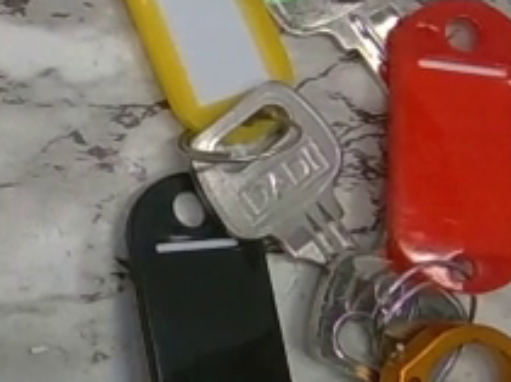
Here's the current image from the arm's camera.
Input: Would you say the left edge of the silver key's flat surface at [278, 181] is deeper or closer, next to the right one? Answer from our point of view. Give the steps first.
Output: Normal (right, down, forward): (0.52, -0.10, -0.85)
Result: closer
